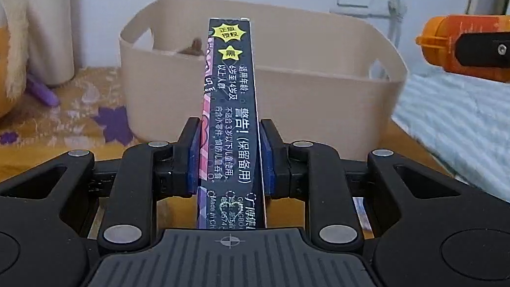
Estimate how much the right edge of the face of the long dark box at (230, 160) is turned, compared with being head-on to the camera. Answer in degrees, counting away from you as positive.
1
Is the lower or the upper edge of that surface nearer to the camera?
The lower edge
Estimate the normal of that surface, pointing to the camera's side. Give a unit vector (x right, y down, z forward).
[0.06, -0.58, -0.81]
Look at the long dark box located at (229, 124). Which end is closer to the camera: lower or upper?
The lower end
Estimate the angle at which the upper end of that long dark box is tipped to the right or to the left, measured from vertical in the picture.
0 degrees
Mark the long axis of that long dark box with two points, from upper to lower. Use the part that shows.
(229, 18) and (229, 229)
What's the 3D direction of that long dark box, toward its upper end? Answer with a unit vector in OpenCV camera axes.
[-0.05, -0.81, 0.59]
